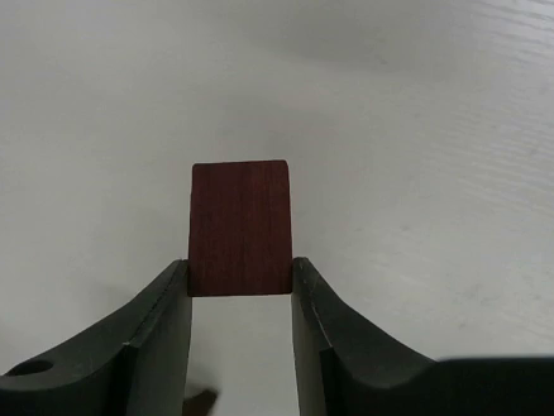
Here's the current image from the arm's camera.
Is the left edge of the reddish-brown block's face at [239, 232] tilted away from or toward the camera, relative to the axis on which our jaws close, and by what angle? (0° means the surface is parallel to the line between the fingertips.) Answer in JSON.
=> {"direction": "away", "degrees": 5}
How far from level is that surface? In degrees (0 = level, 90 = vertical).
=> 44°
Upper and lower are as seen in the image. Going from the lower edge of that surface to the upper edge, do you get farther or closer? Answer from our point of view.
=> Farther
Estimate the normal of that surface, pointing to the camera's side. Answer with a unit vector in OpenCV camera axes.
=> (-0.06, -0.36, -0.93)
